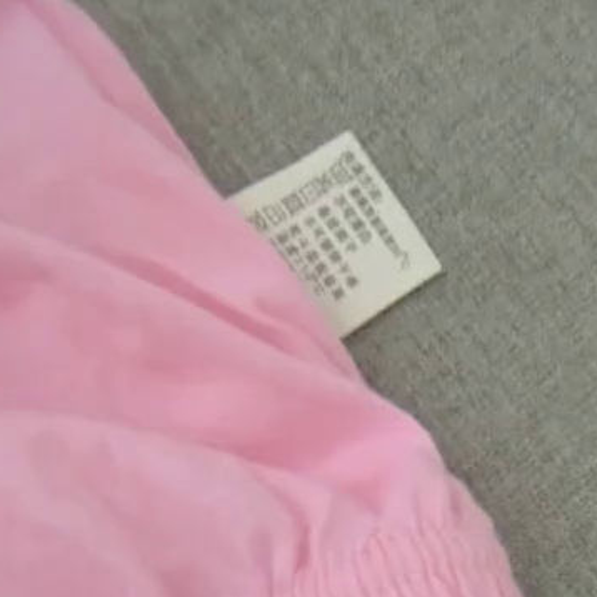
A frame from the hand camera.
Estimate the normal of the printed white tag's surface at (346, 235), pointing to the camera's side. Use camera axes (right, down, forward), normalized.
[-0.01, -0.33, -0.94]
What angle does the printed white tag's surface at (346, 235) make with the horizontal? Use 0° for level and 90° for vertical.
2 deg.
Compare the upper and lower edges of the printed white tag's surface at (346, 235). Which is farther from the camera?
The upper edge.
